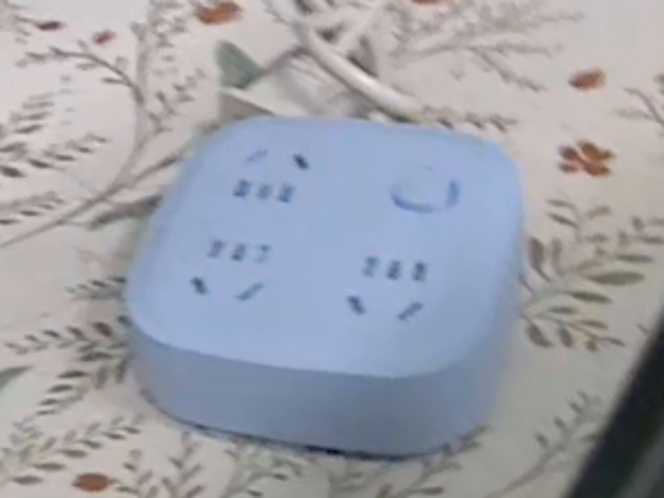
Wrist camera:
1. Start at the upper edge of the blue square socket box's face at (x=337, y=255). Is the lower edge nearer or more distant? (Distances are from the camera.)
Nearer
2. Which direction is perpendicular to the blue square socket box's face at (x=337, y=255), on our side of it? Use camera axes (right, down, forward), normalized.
(-0.06, -0.76, -0.64)
